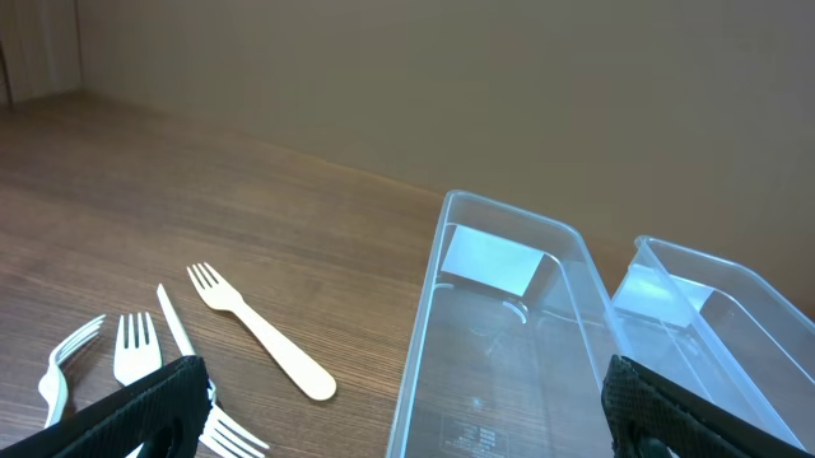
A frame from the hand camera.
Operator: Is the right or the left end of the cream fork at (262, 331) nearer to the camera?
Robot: right
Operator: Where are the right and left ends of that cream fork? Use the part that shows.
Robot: (333, 394) and (189, 266)
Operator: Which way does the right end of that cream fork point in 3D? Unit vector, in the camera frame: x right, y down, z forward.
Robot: x=0.78, y=0.46, z=-0.42
